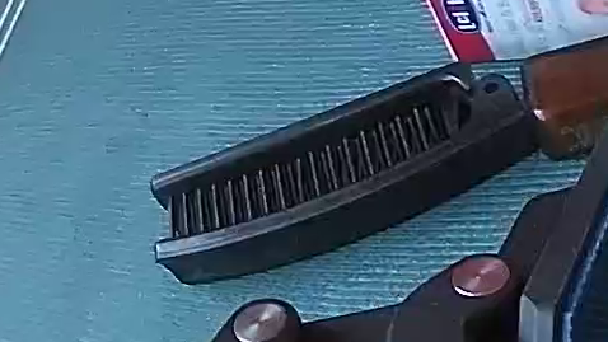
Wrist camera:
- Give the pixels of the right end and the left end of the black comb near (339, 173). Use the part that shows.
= (530, 96) and (151, 246)
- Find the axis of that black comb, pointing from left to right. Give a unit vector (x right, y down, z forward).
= x=0.90, y=-0.36, z=-0.25
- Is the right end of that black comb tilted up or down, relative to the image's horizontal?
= Up
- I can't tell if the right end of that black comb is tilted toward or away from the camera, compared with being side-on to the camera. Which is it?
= Toward
